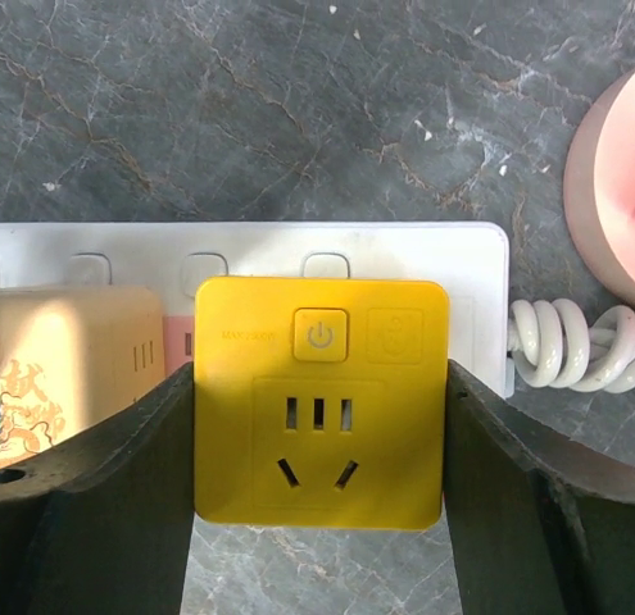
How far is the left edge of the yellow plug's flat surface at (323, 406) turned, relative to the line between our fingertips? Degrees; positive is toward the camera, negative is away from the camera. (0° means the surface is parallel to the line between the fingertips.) -1
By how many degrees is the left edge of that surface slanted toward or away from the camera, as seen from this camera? 2 deg away from the camera
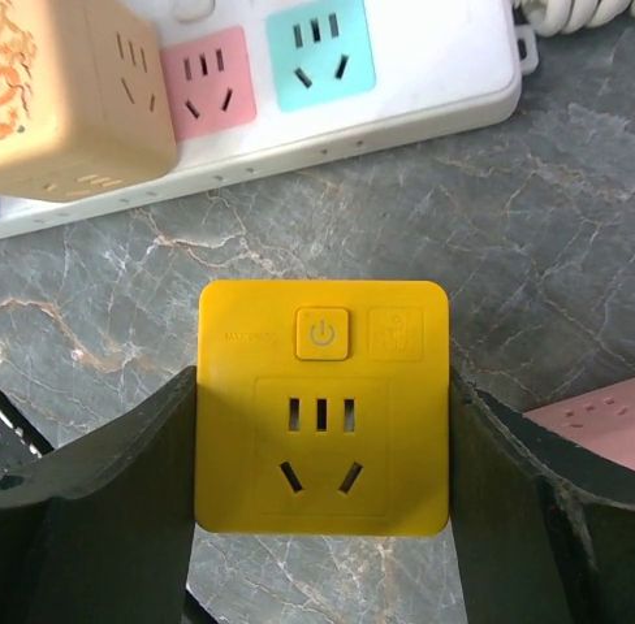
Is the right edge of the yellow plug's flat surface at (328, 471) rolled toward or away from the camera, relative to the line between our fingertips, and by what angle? 0 deg
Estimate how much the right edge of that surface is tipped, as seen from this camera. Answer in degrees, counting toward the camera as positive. 0
